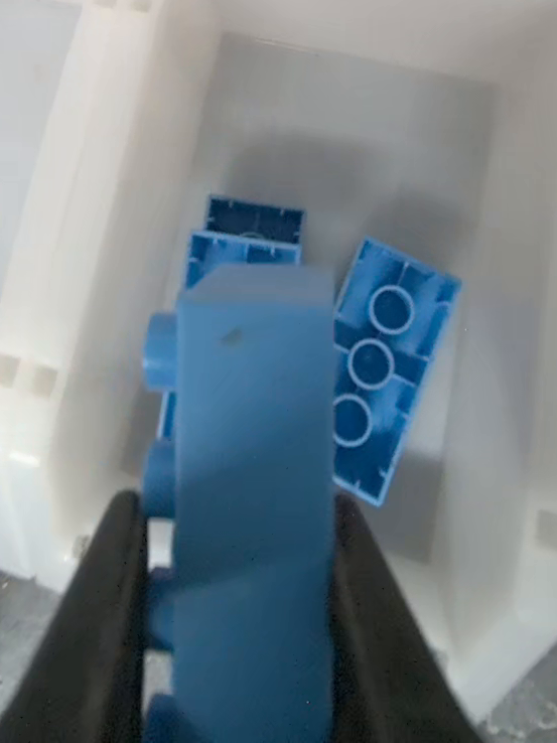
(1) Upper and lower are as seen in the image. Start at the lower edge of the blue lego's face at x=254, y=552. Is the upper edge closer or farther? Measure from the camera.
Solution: closer
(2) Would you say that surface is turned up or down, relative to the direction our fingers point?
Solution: up
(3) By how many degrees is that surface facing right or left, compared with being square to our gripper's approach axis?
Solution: right by 2°
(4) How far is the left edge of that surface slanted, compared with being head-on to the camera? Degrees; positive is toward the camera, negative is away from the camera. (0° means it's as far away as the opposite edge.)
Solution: 4
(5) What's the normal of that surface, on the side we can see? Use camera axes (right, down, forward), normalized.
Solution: x=0.09, y=0.19, z=-0.98
